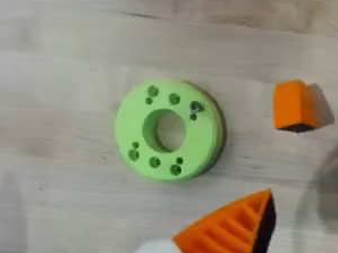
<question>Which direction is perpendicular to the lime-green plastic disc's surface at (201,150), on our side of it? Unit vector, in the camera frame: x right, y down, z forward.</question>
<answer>x=-0.44, y=-0.03, z=-0.90</answer>
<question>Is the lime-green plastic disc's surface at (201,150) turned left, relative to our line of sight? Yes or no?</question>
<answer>yes</answer>
